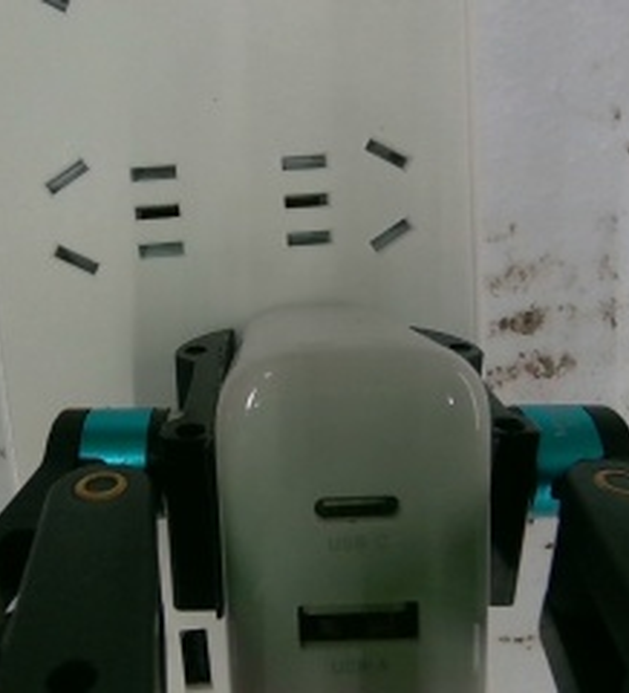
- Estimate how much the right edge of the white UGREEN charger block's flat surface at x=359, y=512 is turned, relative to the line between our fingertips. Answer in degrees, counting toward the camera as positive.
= 0
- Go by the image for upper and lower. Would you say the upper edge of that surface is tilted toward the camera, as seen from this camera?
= yes
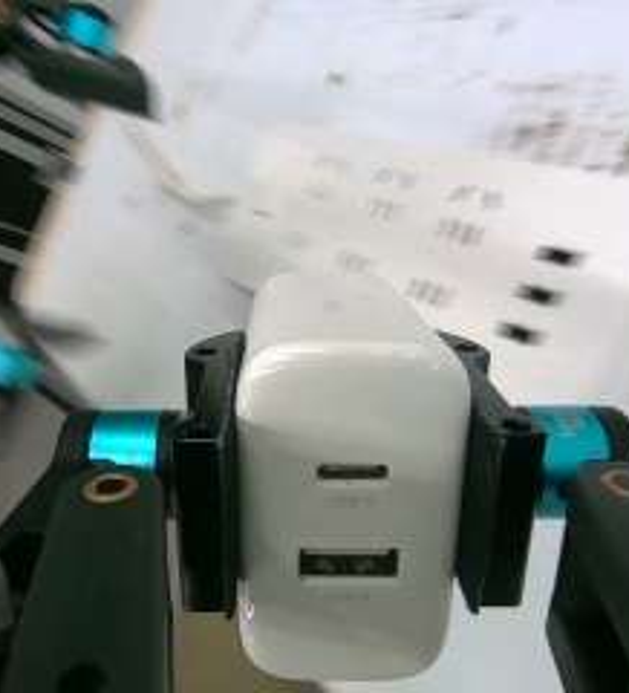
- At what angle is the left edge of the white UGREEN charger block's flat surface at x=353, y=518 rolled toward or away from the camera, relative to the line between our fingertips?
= away from the camera by 1 degree
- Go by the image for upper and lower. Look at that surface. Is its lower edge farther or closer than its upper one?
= farther
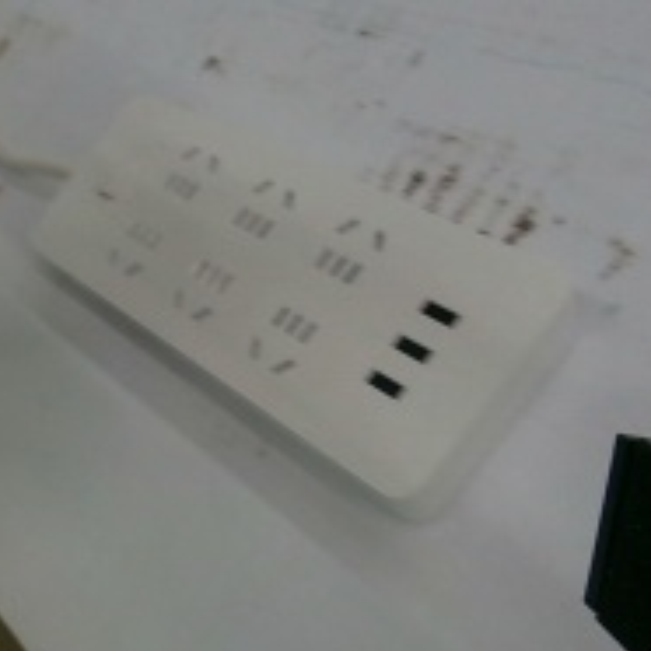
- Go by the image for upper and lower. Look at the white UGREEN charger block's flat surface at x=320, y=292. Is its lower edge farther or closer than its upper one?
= closer
